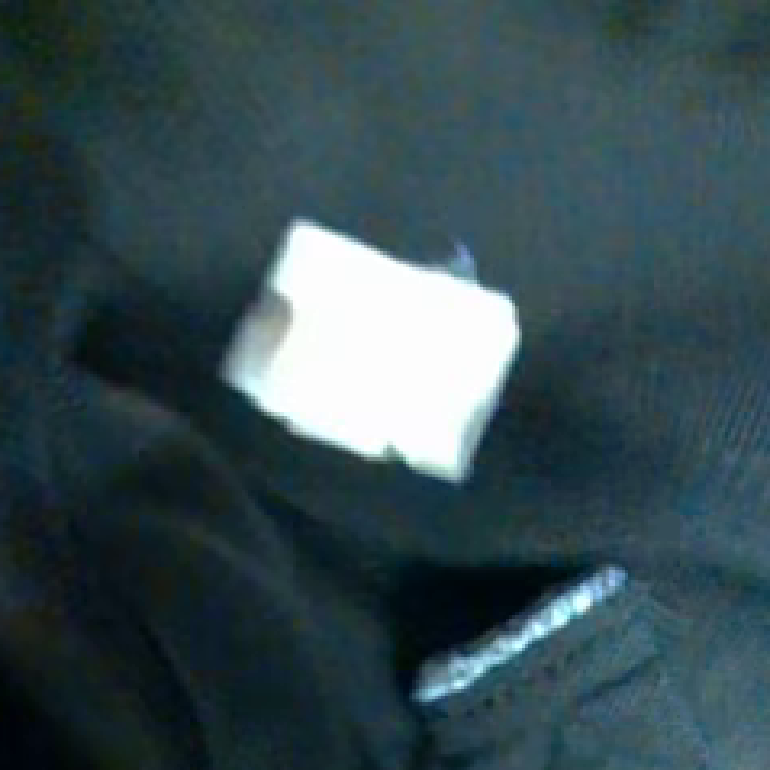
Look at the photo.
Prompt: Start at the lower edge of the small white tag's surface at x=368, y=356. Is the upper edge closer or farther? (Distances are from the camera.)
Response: Farther.

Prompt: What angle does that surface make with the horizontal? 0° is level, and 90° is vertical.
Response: 14 degrees.

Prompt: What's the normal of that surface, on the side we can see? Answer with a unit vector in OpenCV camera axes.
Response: (0.00, -0.42, -0.91)

